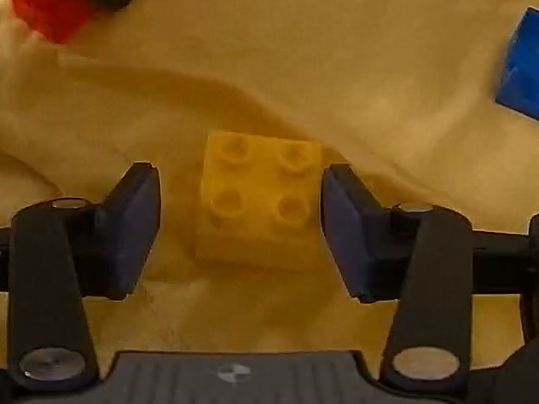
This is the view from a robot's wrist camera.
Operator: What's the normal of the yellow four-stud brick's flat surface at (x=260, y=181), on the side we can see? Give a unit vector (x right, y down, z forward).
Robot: x=0.01, y=-0.29, z=-0.96
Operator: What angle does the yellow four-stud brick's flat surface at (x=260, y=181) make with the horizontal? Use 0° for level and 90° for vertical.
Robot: 5 degrees
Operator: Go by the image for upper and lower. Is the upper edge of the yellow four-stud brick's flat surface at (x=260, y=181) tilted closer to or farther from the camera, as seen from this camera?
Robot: farther from the camera
